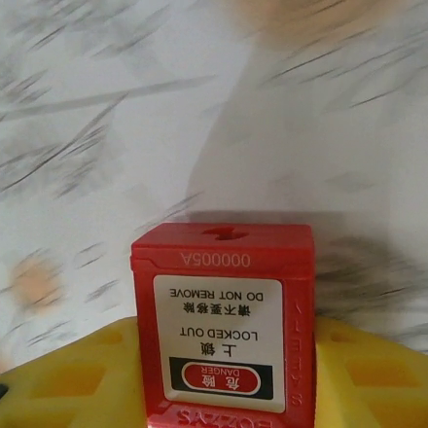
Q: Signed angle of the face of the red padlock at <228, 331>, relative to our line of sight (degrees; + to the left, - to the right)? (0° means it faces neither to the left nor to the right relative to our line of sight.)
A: 15
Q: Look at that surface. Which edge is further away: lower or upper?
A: lower
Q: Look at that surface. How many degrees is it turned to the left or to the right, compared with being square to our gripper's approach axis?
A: left by 14 degrees
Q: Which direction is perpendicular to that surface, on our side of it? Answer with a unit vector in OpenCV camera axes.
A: x=-0.26, y=0.22, z=-0.94
